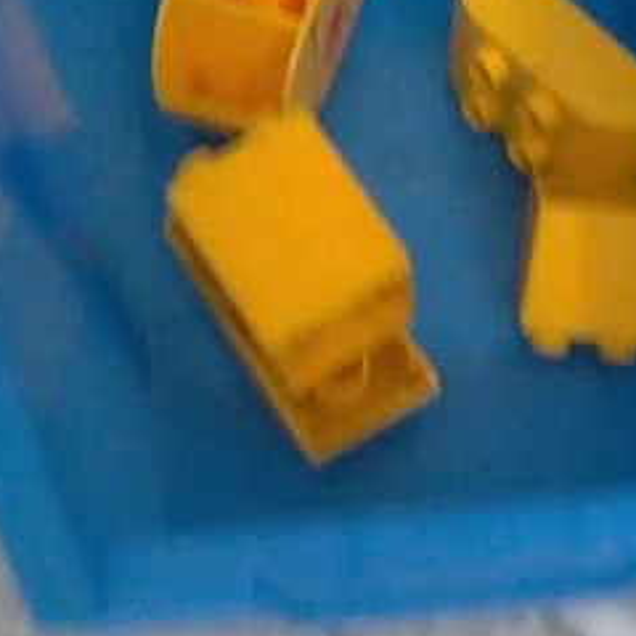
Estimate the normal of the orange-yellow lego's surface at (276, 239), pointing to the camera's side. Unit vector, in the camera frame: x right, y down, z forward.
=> [-0.07, -0.38, -0.92]
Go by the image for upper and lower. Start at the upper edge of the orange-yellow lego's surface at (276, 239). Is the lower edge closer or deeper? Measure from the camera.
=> Closer
